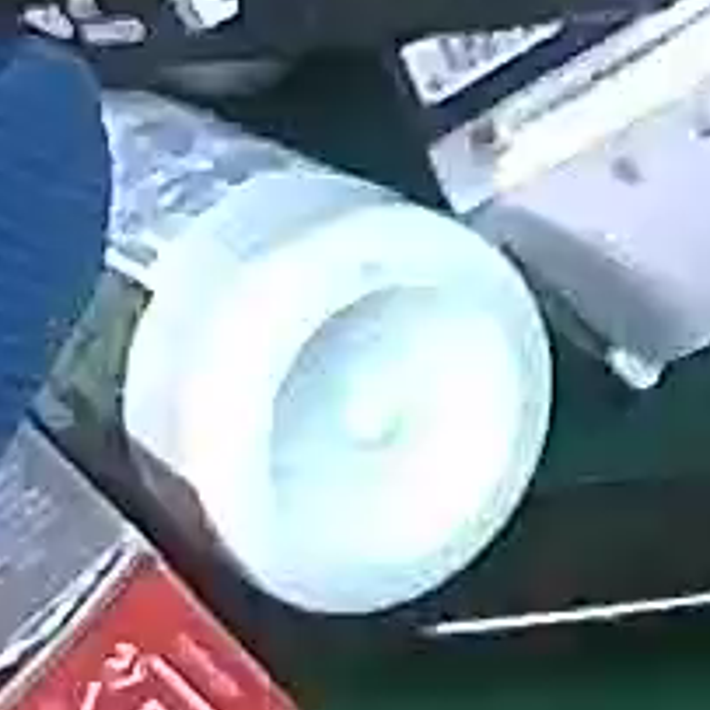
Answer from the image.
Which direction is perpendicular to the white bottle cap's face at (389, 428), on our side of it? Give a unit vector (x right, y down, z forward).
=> x=0.47, y=0.26, z=-0.84
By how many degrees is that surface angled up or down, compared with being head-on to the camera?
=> 19 degrees down
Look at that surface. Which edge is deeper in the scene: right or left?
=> the right edge
